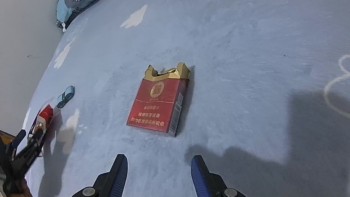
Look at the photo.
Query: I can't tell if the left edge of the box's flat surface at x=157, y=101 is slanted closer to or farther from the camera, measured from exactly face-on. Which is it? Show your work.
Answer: Normal (right, down, forward): (-0.44, -0.44, -0.78)
Result: farther
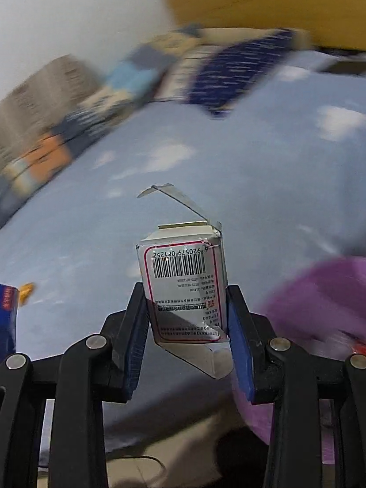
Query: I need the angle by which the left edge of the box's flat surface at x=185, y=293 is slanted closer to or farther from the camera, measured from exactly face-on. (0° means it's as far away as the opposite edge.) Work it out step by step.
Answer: Normal (right, down, forward): (-0.13, 0.18, -0.98)
Result: farther by 7°
